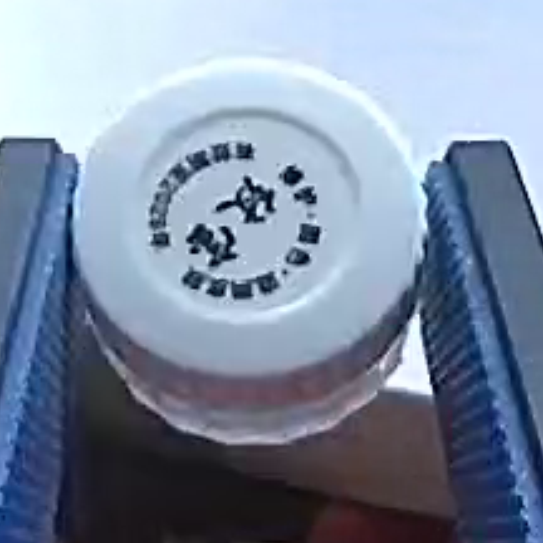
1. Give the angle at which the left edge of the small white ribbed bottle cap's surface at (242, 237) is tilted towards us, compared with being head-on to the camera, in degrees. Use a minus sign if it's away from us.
-2
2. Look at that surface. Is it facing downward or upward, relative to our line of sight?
up
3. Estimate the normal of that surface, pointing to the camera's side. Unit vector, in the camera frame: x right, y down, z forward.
[-0.02, -0.27, -0.96]
